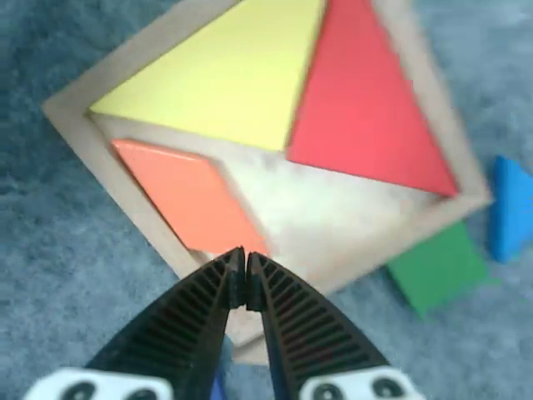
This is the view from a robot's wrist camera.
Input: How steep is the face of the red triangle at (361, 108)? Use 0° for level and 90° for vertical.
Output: 1 degree
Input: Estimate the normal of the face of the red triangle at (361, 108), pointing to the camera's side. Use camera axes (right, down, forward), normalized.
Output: x=0.06, y=0.30, z=-0.95
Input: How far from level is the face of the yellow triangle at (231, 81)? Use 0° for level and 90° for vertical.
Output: 1 degree
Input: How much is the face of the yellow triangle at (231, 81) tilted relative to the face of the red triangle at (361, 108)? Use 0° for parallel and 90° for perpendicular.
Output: 1 degree
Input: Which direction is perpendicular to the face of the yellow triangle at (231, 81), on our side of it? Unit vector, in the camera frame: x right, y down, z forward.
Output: x=0.04, y=0.31, z=-0.95
